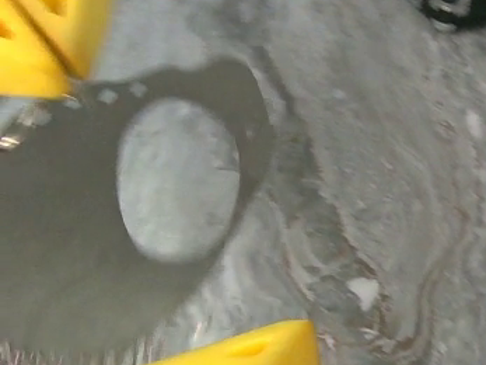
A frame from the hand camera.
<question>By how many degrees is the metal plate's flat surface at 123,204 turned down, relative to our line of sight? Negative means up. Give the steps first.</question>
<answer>Normal (right, down, forward): (-0.07, -0.64, -0.76)
Result: -39</answer>
